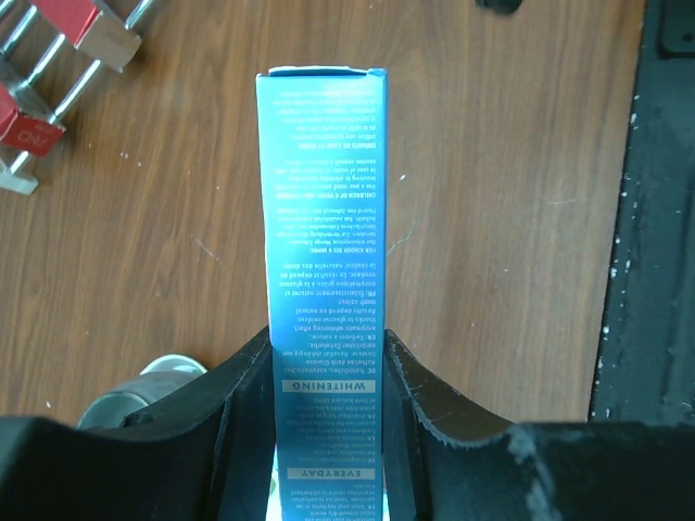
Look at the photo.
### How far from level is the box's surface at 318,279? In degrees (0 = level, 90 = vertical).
23 deg

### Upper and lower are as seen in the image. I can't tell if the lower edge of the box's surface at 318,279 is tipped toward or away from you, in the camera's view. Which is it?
Away

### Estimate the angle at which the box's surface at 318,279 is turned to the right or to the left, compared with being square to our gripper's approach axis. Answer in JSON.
{"direction": "left", "degrees": 2}

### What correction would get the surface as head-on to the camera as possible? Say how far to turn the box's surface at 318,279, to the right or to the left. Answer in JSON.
{"turn": "right", "degrees": 6}

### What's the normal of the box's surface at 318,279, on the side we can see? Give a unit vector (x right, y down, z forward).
[-0.04, 0.22, -0.97]

